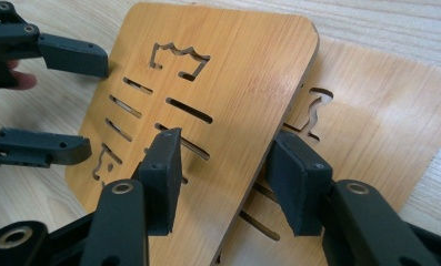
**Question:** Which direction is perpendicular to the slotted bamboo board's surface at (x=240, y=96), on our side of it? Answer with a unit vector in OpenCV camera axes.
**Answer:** x=-0.50, y=-0.17, z=-0.85

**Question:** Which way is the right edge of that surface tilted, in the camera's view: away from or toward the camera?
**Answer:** Toward

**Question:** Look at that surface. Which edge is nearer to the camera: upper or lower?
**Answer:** Lower

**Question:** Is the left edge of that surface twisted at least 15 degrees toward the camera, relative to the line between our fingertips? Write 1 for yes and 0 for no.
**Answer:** 0

